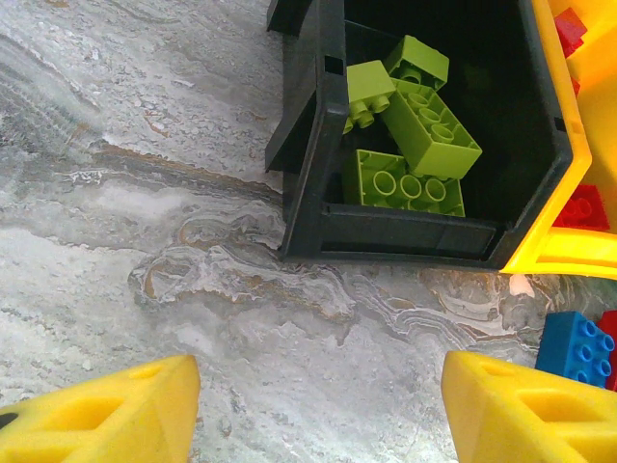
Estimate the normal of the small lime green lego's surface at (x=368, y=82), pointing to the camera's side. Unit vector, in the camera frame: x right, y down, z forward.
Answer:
x=0.31, y=-0.31, z=-0.90
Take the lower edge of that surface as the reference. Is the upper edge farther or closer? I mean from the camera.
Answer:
farther
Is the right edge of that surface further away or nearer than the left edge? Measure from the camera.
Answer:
further away
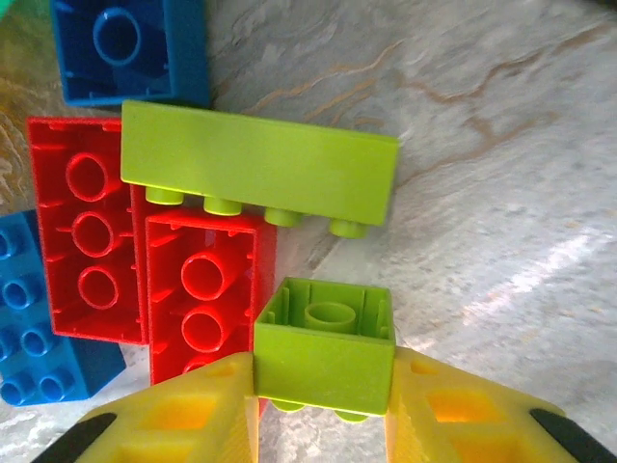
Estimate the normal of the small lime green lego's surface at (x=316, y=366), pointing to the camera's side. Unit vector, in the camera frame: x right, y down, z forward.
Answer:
x=-0.12, y=0.15, z=-0.98
